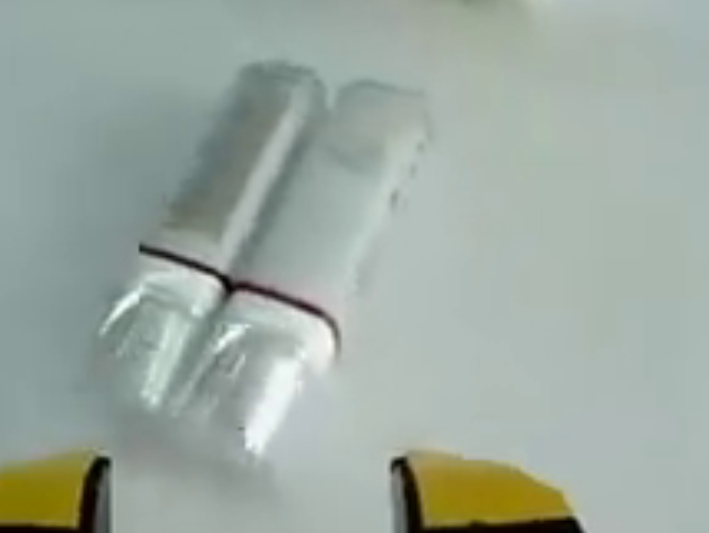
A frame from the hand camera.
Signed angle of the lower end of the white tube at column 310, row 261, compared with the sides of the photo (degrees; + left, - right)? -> 28
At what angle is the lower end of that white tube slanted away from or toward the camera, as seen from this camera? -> 29 deg toward.
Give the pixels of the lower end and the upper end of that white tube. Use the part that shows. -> column 213, row 434 and column 402, row 85
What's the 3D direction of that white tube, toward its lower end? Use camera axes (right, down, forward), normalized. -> x=-0.39, y=0.80, z=-0.46
